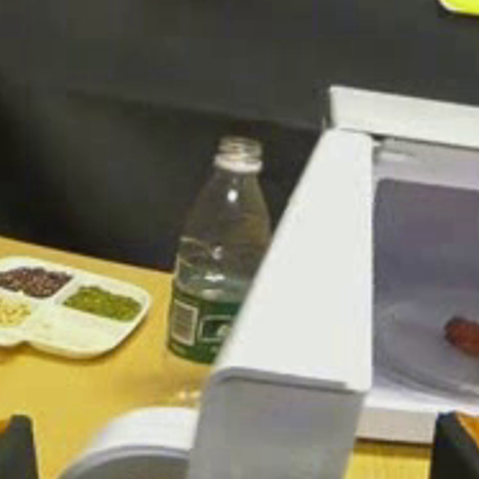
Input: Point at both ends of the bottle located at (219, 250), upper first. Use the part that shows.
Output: (246, 138) and (191, 362)
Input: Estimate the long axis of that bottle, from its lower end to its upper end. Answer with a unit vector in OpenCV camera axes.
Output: (0.21, -0.97, -0.11)
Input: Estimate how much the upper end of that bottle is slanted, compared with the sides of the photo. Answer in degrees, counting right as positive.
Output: 14
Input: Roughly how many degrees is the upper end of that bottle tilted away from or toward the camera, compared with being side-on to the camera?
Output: 8° toward.
